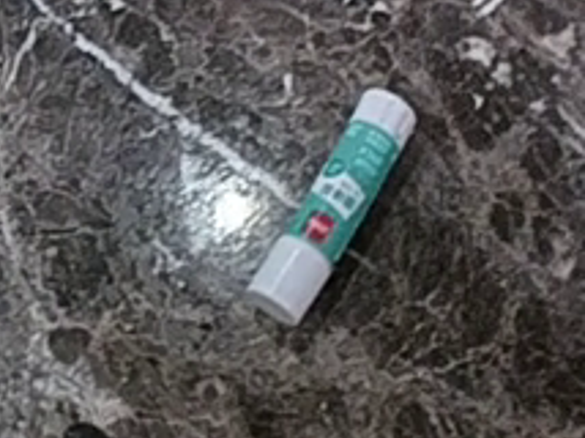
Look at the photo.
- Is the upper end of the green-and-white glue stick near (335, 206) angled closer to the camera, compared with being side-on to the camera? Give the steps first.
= Ends: upper (398, 96); lower (266, 313)
Axis, lower to upper (right, down, forward): x=0.53, y=-0.80, z=0.29
Result: no
